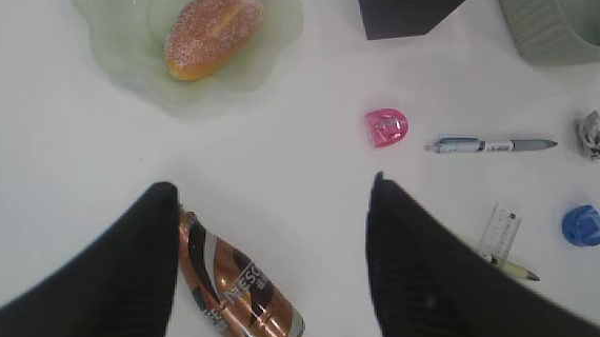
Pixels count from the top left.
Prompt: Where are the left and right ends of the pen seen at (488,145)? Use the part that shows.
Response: (425,145) and (557,145)

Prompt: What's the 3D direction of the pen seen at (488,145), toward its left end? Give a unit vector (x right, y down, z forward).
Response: x=-0.98, y=0.01, z=-0.22

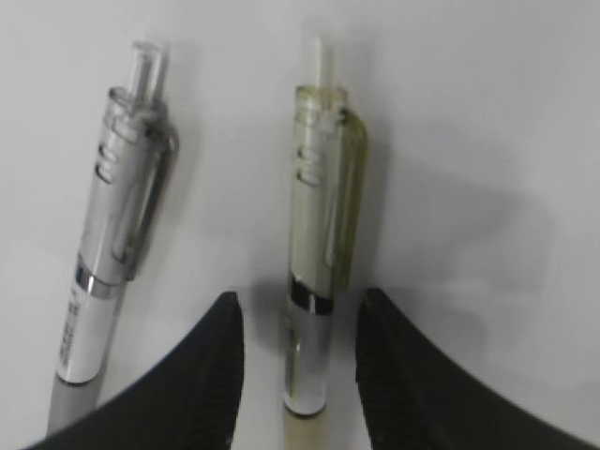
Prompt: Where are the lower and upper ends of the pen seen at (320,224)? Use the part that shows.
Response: (305,416) and (335,38)

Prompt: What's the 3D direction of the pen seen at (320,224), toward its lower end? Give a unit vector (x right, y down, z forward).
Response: x=-0.06, y=0.92, z=0.38

